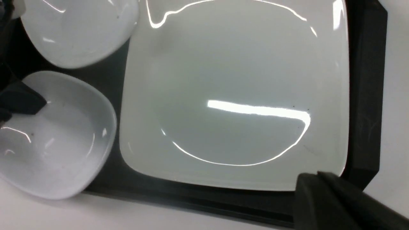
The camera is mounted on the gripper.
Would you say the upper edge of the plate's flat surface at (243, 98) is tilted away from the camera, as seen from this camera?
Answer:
yes
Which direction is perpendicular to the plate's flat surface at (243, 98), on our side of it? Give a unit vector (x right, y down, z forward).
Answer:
[-0.07, -0.22, -0.97]
